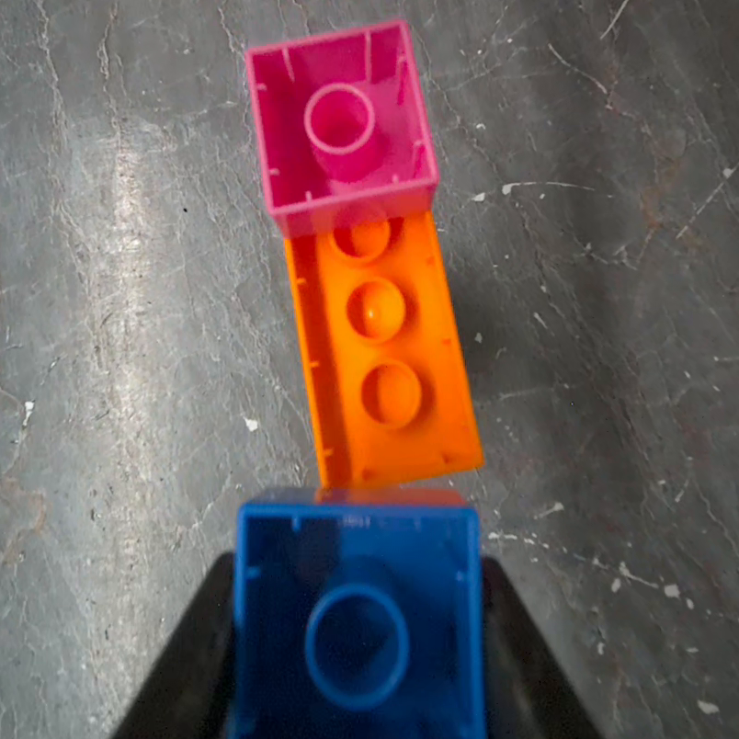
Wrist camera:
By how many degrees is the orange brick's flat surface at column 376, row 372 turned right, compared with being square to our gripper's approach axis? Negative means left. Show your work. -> Normal (right, down, forward): (0.00, 0.07, -1.00)
Fingers: (0.01, -0.62, 0.79)
Result: 1
